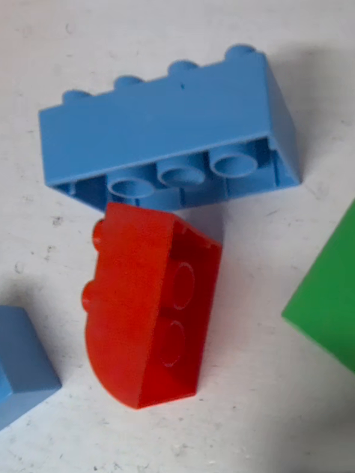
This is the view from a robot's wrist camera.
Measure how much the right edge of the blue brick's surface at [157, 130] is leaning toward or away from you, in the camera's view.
32 deg toward me

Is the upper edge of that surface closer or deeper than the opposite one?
Deeper

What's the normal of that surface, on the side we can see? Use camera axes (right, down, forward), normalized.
(-0.48, -0.21, -0.85)

